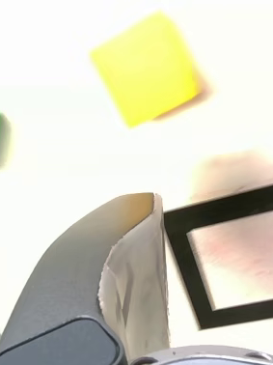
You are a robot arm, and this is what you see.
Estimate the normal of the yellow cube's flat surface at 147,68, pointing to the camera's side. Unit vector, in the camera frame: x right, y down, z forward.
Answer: (-0.15, 0.36, -0.92)
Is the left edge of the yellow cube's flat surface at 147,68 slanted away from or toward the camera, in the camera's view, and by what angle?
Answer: Away from the camera by 7°
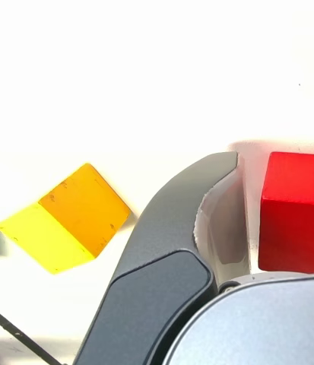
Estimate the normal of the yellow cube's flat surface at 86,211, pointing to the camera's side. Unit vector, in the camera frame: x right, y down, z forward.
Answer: (0.71, -0.35, -0.62)
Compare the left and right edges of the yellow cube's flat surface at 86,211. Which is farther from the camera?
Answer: The right edge
